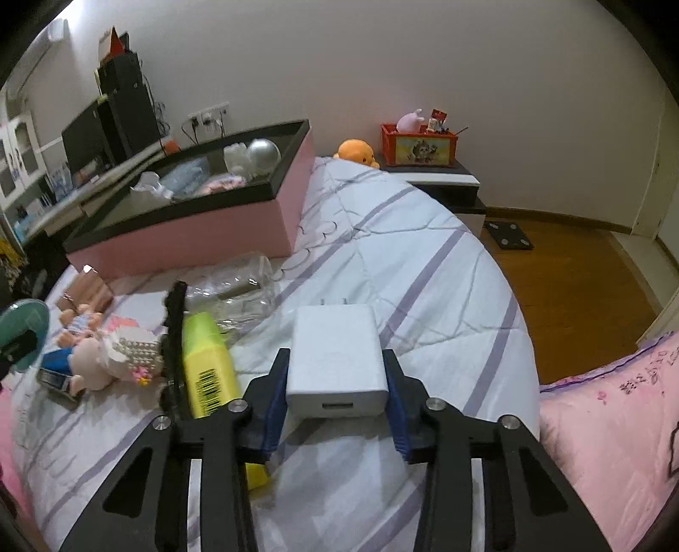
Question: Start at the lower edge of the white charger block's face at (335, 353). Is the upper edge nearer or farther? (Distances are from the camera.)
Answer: Farther

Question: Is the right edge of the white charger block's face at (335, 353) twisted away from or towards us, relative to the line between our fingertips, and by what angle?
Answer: Towards us by 2 degrees

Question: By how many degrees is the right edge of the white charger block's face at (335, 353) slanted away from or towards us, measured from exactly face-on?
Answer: Towards us by 2 degrees

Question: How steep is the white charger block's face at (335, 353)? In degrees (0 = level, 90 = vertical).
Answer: 10 degrees

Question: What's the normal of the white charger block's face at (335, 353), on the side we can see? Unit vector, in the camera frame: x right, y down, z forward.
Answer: [-0.01, -0.82, -0.57]

